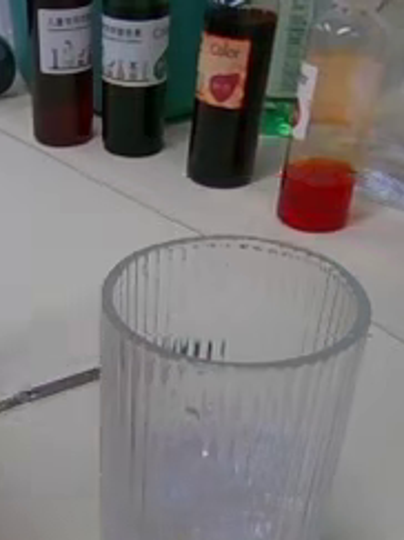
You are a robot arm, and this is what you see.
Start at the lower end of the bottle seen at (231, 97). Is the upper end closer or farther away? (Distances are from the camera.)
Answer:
closer
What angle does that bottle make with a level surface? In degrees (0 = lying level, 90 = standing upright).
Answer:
87 degrees
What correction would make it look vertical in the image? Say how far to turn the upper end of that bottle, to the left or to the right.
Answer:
turn it 8 degrees left
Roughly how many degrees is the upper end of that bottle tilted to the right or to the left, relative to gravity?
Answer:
2 degrees right
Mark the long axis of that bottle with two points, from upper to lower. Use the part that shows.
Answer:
(244, 1) and (219, 187)
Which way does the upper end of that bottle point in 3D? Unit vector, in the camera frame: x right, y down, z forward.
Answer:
[0.11, -0.91, -0.40]
